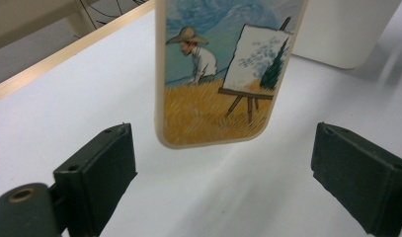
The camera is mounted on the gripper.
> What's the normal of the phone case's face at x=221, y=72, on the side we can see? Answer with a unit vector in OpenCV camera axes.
[0.30, 0.48, -0.82]
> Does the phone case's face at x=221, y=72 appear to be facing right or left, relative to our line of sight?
right
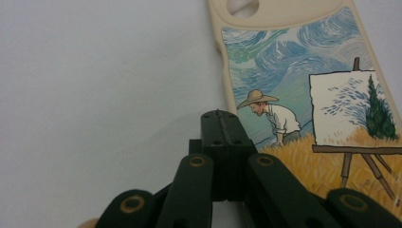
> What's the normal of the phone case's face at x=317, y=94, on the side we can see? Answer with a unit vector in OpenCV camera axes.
[-0.07, -0.27, -0.96]
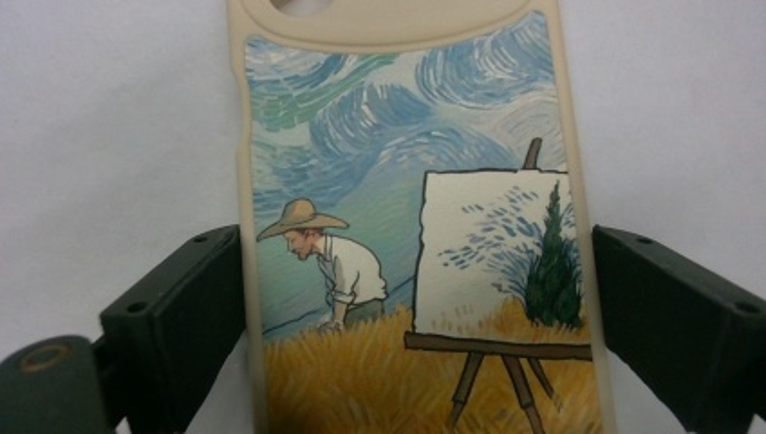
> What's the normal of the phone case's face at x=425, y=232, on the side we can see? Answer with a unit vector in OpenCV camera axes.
[0.01, -0.11, -0.99]
